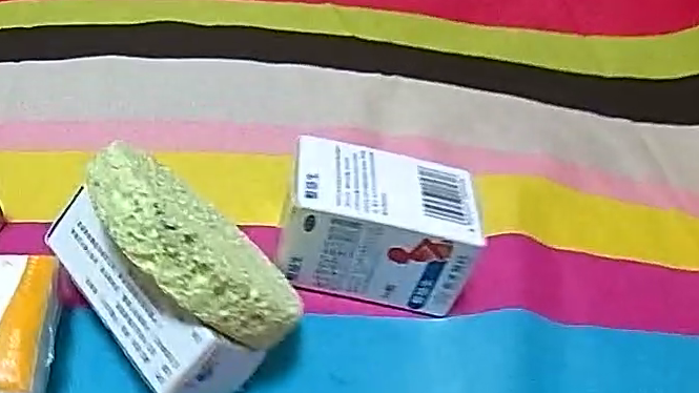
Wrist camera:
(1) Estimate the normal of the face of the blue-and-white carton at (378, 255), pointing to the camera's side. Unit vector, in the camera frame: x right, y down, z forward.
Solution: x=0.01, y=0.65, z=-0.76
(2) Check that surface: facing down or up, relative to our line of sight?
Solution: Down
